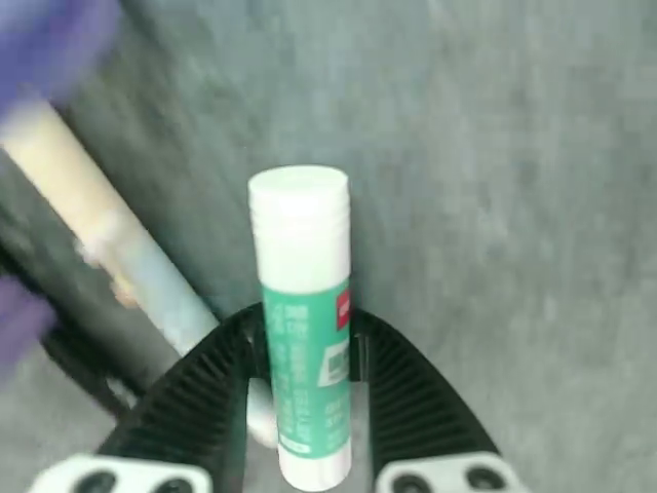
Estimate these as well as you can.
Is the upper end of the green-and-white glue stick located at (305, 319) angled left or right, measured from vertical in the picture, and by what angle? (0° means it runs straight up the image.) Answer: Left by 3 degrees
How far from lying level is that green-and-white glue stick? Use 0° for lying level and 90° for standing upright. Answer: 3 degrees
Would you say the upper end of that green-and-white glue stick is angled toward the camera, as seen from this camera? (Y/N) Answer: Y
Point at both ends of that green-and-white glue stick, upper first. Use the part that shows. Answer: (296, 166) and (315, 491)
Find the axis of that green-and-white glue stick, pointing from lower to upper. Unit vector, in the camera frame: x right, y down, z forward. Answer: (-0.03, -0.89, -0.46)
